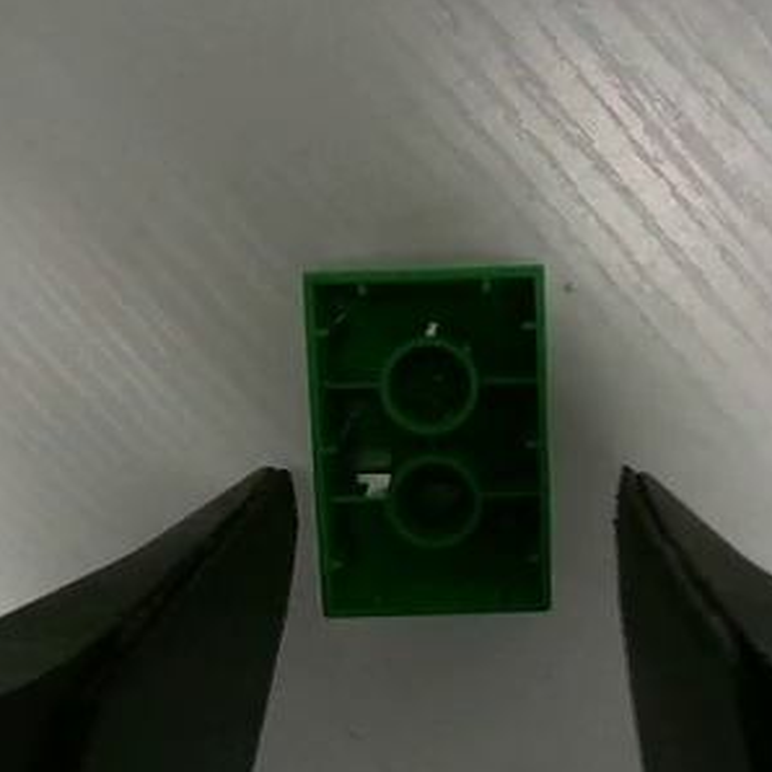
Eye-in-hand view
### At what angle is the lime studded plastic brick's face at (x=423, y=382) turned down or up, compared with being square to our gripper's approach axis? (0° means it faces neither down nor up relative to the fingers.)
42 degrees up.

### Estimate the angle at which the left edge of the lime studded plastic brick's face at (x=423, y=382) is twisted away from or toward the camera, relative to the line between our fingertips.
0 degrees.

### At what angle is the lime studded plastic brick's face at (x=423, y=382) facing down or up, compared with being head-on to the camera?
9 degrees down.

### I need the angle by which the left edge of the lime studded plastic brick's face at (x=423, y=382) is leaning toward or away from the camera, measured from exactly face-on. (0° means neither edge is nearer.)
5 degrees away from the camera.

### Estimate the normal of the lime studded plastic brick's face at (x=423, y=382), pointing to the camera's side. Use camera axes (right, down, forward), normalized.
(-0.11, 0.16, -0.98)

